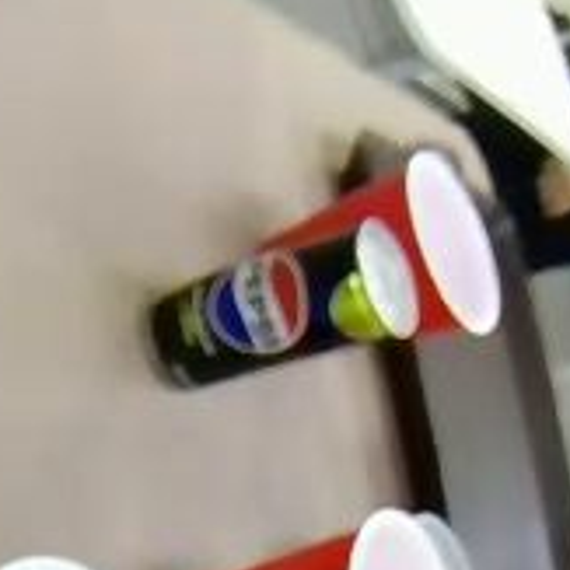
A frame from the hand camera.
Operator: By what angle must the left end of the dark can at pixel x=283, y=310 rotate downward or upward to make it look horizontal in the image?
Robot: turn it upward by 17 deg
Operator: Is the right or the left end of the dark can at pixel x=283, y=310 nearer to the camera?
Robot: the right end
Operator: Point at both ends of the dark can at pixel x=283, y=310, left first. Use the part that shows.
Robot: x=154, y=350 and x=413, y=273
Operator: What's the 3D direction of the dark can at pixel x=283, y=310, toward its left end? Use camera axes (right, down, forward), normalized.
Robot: [-0.86, 0.29, 0.42]
